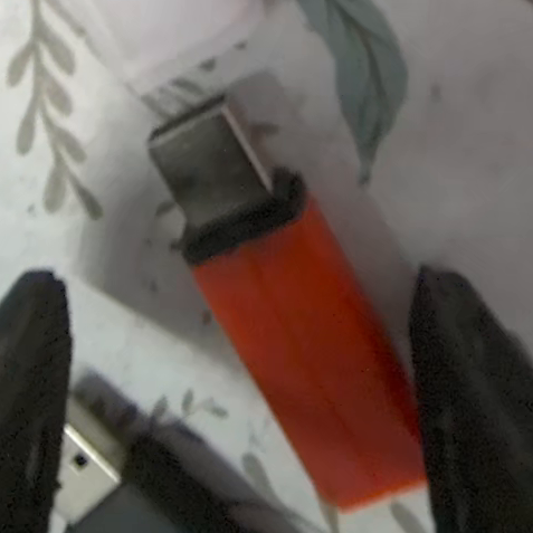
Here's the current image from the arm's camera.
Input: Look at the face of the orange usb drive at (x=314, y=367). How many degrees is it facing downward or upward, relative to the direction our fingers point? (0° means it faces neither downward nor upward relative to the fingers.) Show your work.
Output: Normal (right, down, forward): (-0.06, 0.61, -0.79)
Fingers: (-0.02, -0.78, 0.62)
Result: 14 deg up
